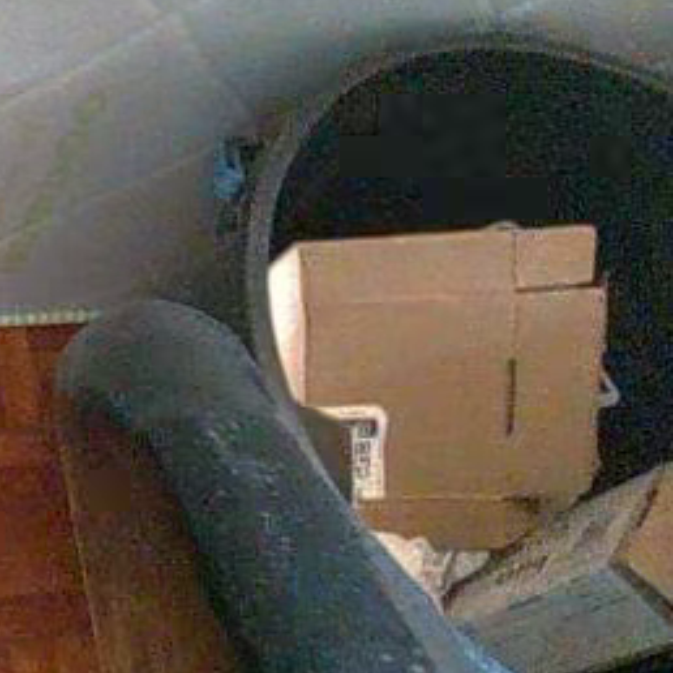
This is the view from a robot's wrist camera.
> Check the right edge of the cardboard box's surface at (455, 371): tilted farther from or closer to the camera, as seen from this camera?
Farther
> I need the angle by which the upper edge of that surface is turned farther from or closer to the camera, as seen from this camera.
Closer by 23 deg
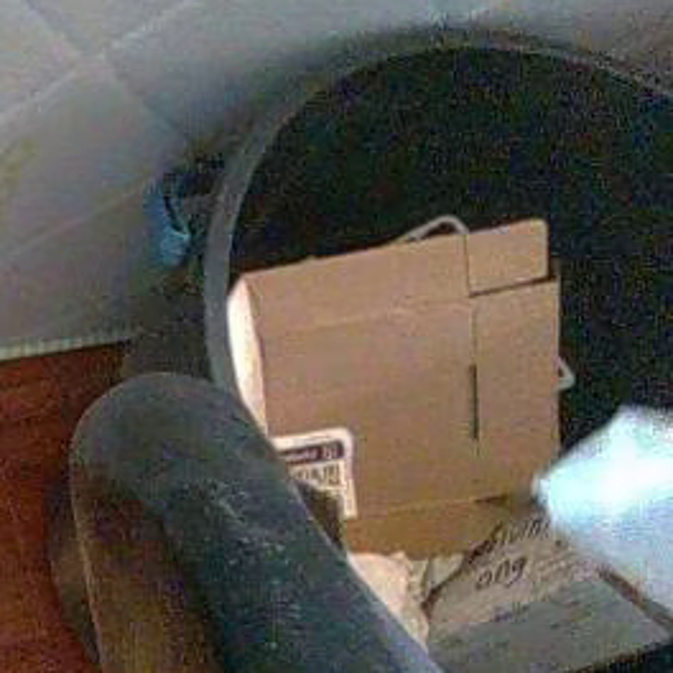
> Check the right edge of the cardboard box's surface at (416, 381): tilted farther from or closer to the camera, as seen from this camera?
Farther
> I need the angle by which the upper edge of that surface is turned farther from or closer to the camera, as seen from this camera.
Closer by 27 deg
